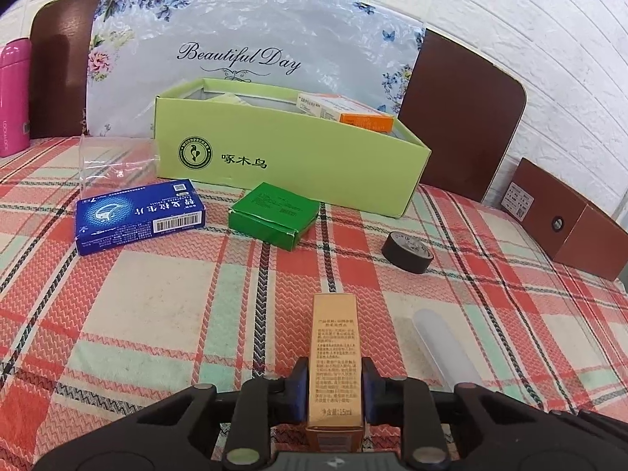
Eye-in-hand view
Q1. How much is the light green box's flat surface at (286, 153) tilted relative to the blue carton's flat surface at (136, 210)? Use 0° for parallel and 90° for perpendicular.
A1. 89 degrees

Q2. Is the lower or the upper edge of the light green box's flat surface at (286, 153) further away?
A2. the lower edge

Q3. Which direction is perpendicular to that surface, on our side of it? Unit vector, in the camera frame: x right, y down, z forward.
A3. x=0.02, y=0.58, z=-0.82

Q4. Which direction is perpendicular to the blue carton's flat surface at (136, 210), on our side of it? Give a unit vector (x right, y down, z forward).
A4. x=0.25, y=-0.78, z=-0.57

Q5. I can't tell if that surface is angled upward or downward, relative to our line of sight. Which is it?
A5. upward

